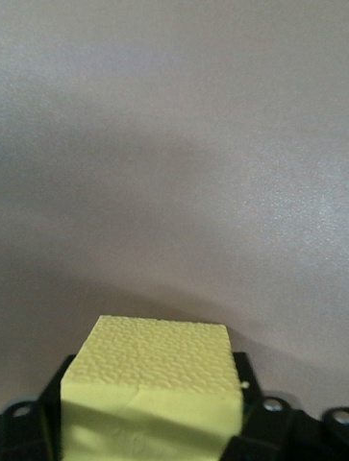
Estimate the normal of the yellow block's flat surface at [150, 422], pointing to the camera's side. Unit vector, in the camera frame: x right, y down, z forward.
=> (-0.02, 0.06, -1.00)
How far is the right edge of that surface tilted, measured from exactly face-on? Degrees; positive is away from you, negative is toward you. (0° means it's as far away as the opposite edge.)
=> -5
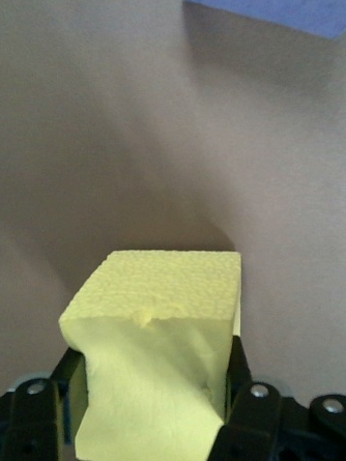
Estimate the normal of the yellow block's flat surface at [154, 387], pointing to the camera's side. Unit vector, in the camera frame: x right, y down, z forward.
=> (-0.13, 0.28, -0.95)
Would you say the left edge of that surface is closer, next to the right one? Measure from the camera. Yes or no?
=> no
